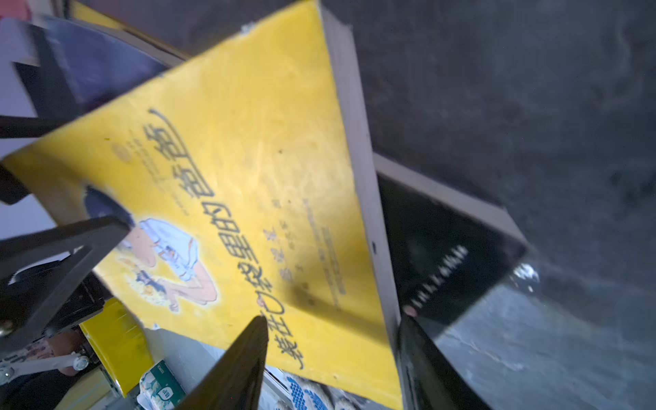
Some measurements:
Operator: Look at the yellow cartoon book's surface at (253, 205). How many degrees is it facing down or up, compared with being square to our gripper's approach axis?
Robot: Down by 2 degrees
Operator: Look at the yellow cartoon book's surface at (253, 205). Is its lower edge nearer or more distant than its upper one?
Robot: More distant
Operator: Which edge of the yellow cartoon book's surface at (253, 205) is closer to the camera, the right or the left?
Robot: The right edge
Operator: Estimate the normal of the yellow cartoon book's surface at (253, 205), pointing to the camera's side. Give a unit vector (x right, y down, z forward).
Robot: (-0.38, 0.47, -0.80)
